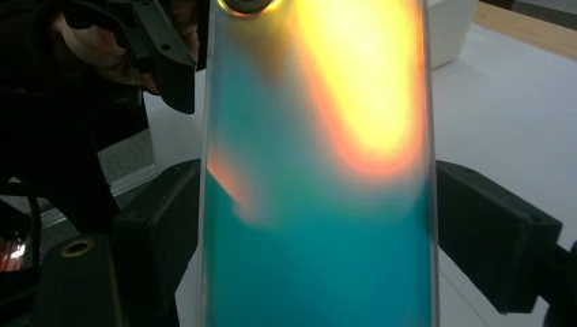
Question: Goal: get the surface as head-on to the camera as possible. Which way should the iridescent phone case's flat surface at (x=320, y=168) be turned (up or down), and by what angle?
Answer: Turn it down by 7 degrees.

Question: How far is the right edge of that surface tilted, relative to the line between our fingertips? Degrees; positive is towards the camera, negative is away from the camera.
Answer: 2

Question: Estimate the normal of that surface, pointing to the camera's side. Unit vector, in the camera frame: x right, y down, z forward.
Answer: [-0.02, -0.14, -0.99]

